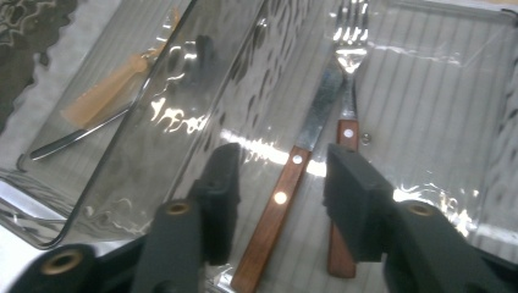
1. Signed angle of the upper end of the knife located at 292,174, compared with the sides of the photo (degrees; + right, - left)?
24
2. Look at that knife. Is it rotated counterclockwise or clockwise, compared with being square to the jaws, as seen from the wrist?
Clockwise.
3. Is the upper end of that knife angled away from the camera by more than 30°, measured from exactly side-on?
No.
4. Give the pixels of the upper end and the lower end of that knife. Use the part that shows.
342,60 and 239,291
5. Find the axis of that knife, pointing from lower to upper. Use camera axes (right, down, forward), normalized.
(0.43, -0.86, 0.28)
